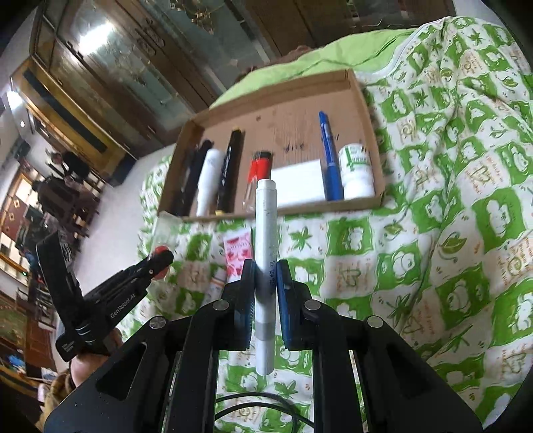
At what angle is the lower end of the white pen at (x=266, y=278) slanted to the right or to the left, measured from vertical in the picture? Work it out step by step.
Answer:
Ends: lower (x=265, y=375); upper (x=266, y=179)
Result: 0°
